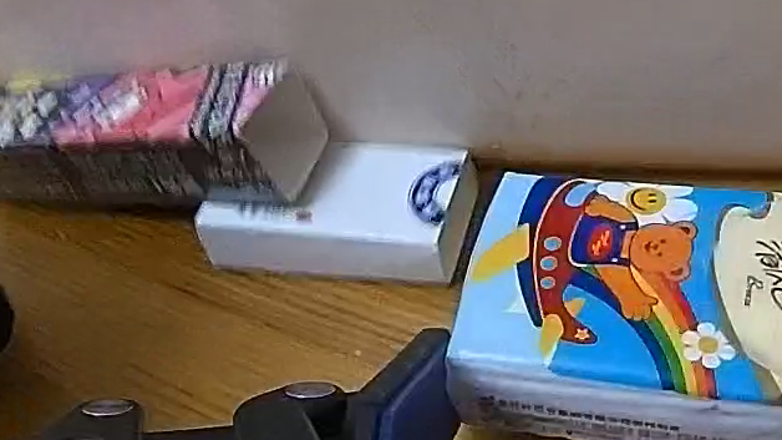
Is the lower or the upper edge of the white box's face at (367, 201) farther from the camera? Upper.
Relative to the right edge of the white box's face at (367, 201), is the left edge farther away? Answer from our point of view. Yes.
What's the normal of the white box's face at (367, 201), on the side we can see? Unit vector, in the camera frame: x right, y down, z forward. [-0.16, -0.69, -0.71]
